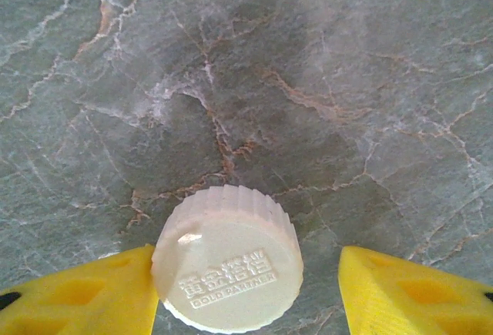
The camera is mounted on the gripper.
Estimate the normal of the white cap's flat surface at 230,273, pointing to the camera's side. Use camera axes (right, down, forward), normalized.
x=0.00, y=0.37, z=-0.93
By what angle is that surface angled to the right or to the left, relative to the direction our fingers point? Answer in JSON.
{"direction": "none", "degrees": 0}
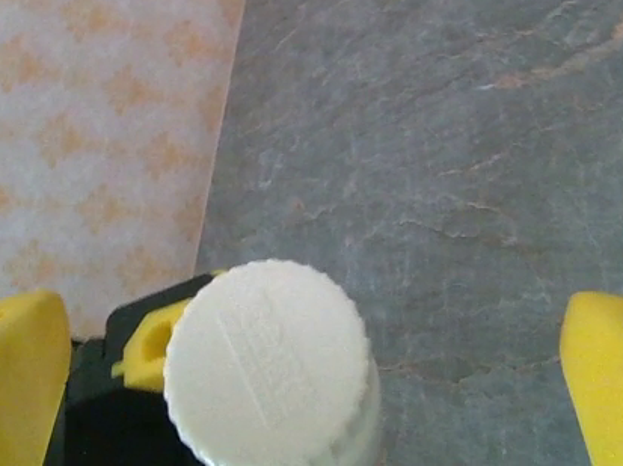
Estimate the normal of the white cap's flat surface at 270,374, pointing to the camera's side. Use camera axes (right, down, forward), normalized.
x=-0.09, y=-0.45, z=-0.89
